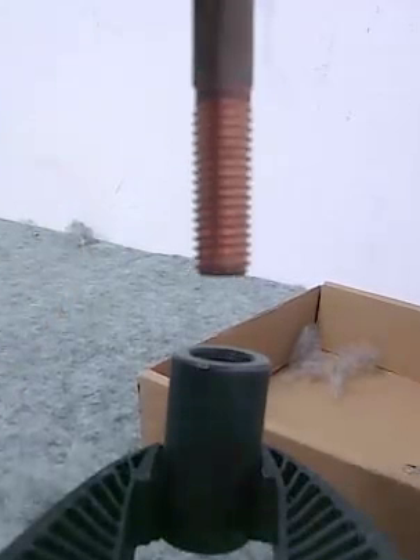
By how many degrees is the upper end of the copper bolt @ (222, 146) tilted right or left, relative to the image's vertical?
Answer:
1 degree right.
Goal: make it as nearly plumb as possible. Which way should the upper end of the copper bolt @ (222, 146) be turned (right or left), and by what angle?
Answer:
Turn it 1 degree right.
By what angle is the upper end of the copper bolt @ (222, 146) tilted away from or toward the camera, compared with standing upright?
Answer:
12 degrees away from the camera.
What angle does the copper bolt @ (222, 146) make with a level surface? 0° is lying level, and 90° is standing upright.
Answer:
78 degrees.
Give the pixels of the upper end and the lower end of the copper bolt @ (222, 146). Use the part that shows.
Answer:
(225, 0) and (220, 274)
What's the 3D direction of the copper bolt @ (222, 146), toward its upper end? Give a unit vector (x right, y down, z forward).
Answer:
x=0.02, y=-0.99, z=-0.14
